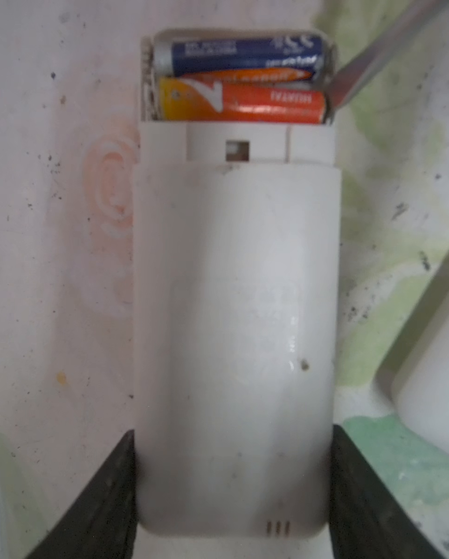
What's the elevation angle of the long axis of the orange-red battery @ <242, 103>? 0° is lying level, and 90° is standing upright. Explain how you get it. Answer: Ends: left <157, 98>; right <327, 108>
Axis, right to left (right, down, forward): x=-1.00, y=-0.04, z=0.01
Up: x=-0.38, y=0.16, z=-0.91
Result: 21°.
